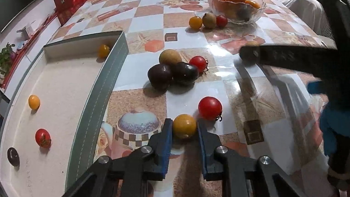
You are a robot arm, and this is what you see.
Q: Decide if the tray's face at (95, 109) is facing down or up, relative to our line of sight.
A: Down.
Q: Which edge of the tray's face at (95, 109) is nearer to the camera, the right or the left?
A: Left.
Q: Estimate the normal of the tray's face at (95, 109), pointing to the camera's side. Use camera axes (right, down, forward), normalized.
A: (1.00, 0.07, -0.01)
